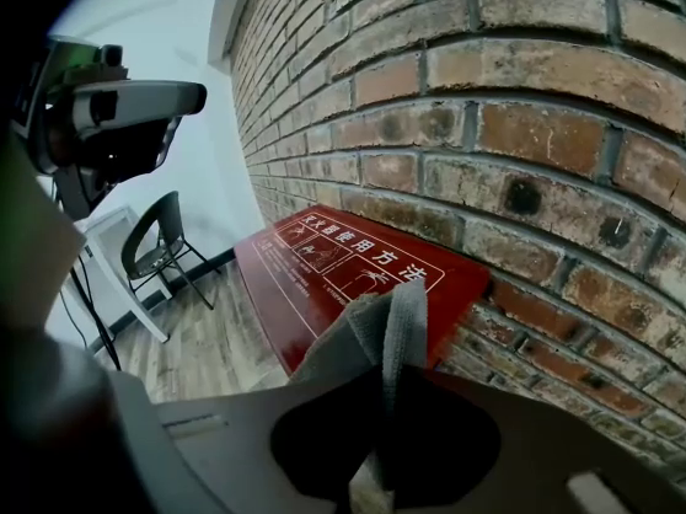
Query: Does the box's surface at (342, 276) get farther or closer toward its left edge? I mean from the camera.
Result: Farther
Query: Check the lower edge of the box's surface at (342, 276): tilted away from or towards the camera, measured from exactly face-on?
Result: Towards the camera
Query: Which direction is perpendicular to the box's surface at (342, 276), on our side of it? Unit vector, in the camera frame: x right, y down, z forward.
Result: [-0.23, -0.80, -0.55]
